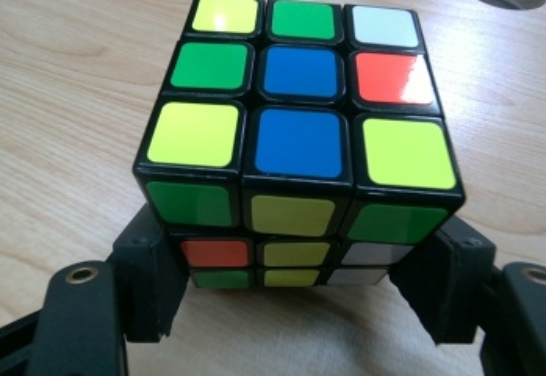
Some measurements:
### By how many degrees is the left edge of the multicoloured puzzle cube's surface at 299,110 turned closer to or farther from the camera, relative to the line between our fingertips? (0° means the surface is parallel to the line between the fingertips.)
0 deg.

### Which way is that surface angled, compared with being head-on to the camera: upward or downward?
Upward.

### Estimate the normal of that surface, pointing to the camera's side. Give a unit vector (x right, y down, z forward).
x=0.05, y=-0.49, z=-0.87

